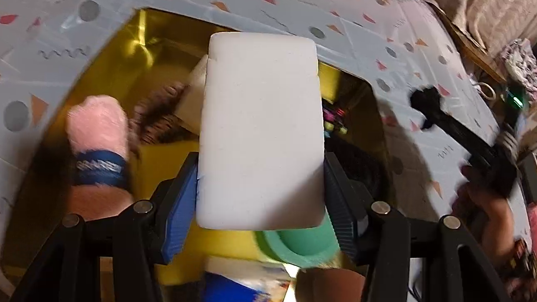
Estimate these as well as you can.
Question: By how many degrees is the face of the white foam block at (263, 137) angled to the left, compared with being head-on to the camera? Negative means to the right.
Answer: -6

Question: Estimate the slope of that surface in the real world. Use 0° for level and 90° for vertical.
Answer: 22 degrees.

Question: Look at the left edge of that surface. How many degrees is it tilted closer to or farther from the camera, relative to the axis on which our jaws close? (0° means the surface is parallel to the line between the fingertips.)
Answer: 4 degrees closer.

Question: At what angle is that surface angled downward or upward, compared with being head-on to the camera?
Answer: 11 degrees up.

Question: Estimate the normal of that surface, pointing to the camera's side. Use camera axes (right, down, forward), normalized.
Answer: (0.12, -0.15, -0.98)

